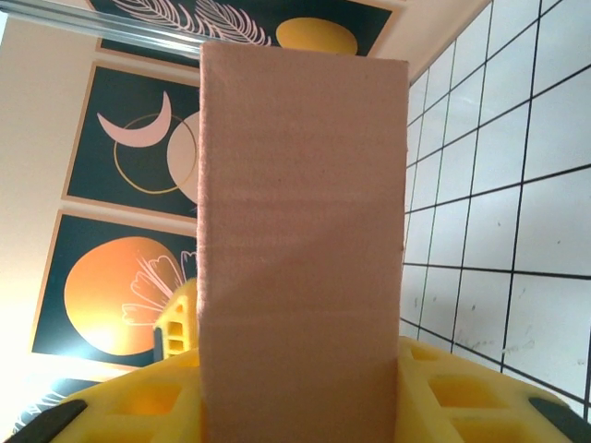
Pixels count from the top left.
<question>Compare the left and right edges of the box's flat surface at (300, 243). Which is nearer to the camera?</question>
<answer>left</answer>
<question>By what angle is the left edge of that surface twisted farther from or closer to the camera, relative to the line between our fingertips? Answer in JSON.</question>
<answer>{"direction": "closer", "degrees": 10}</answer>
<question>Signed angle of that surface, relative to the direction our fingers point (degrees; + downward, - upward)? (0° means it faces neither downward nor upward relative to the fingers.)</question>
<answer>-26</answer>
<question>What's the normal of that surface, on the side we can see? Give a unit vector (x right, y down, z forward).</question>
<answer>(0.16, 0.00, -0.99)</answer>
